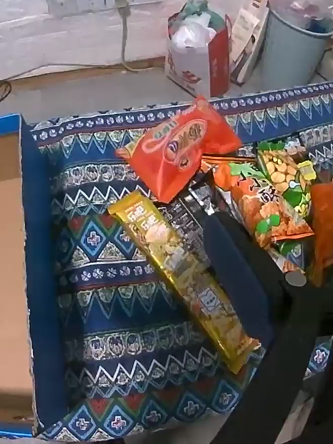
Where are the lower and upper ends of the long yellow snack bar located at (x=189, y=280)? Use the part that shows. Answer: (x=253, y=361) and (x=124, y=195)
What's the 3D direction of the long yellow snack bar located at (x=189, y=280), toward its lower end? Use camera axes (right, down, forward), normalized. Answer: (0.61, 0.76, -0.25)
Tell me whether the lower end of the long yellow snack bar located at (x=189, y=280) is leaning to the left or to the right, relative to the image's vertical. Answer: Right
